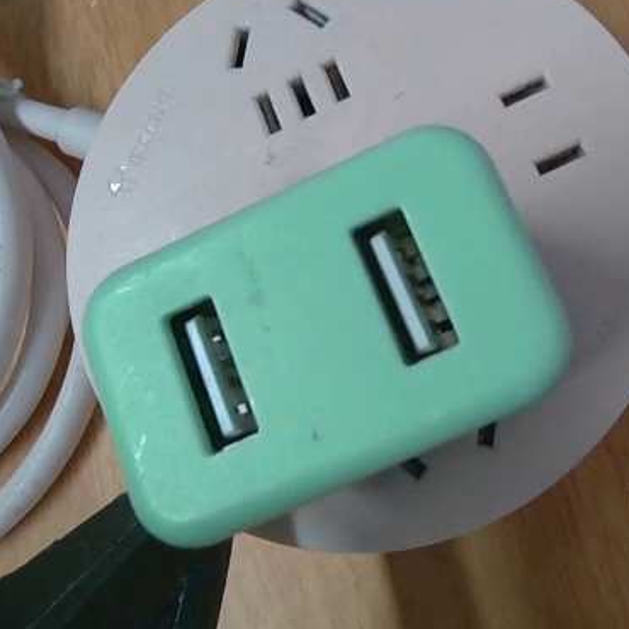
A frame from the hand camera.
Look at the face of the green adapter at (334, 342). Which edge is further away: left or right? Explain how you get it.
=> Normal (right, down, forward): [-0.31, -0.09, -0.94]
Result: left
